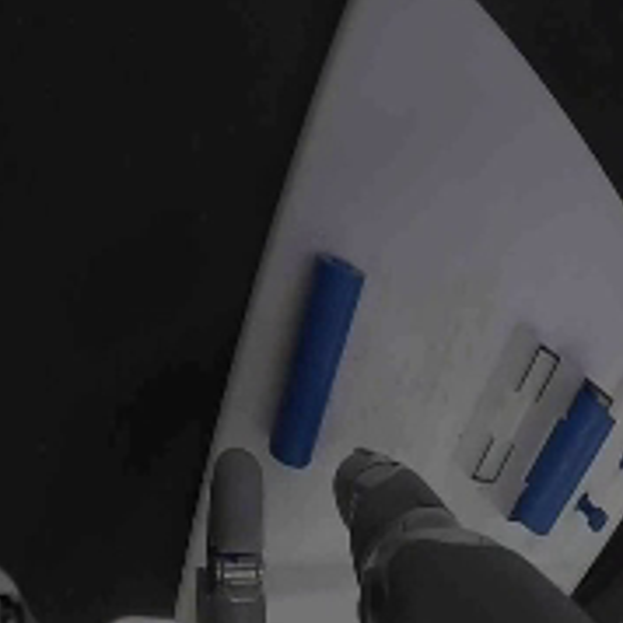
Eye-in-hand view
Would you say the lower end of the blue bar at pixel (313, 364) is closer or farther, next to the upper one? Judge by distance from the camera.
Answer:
farther
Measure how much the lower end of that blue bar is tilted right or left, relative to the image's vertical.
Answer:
left by 15 degrees
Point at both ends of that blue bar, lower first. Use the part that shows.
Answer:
(286, 466) and (342, 260)
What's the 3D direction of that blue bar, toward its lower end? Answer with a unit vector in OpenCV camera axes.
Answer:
(-0.31, 0.93, 0.18)
